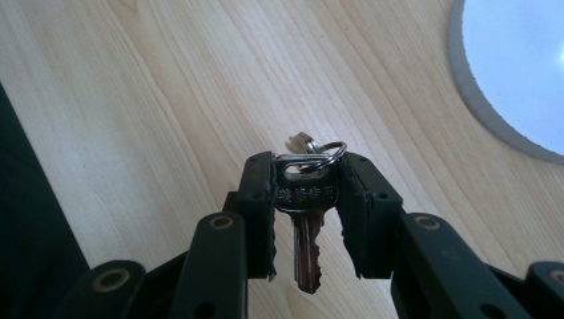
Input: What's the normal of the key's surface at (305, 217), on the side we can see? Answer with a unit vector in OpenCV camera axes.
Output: x=0.02, y=0.00, z=-1.00
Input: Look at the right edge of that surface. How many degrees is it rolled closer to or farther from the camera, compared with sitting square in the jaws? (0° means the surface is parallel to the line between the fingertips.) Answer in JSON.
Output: {"direction": "farther", "degrees": 1}
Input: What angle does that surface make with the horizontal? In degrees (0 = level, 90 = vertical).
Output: 7°.
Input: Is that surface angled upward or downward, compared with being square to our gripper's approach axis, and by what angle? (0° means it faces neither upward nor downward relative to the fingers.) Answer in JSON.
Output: {"direction": "up", "degrees": 18}
